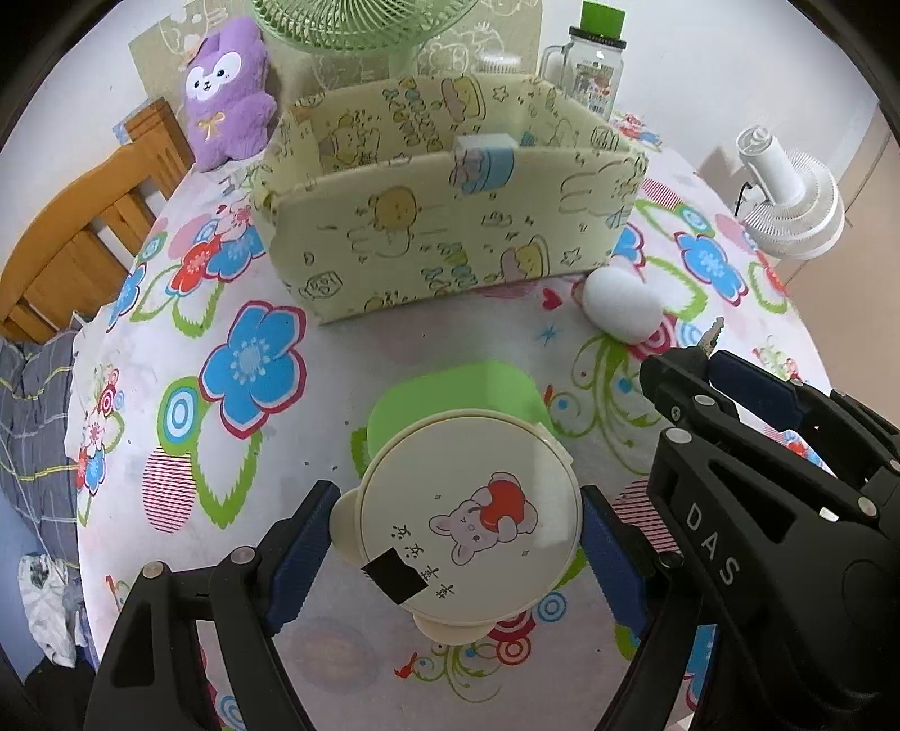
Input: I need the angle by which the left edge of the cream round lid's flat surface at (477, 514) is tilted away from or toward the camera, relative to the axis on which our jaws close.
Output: 0°
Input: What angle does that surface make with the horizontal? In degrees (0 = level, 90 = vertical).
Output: 12°
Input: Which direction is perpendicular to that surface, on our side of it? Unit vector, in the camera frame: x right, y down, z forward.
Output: x=0.00, y=-0.26, z=-0.97
